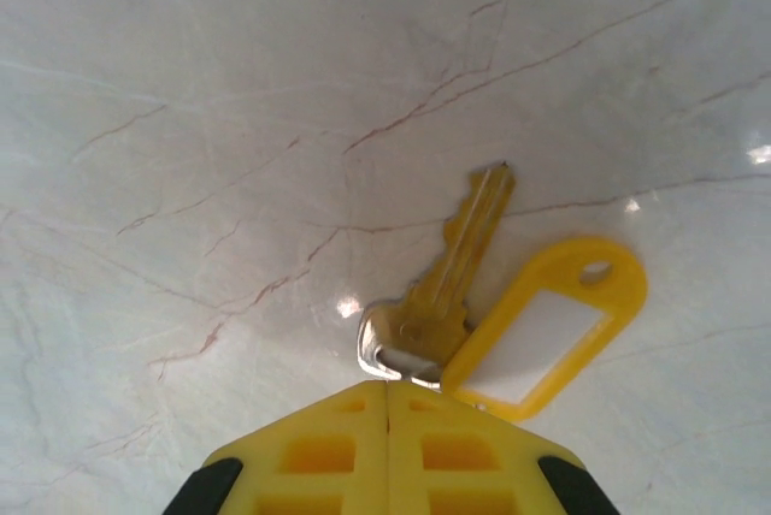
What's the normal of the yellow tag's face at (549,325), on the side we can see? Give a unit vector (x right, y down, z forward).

(-0.18, 0.58, -0.80)

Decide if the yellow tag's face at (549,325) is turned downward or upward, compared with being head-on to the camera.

Down.

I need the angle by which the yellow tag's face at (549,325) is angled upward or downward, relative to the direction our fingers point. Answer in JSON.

{"direction": "down", "degrees": 6}

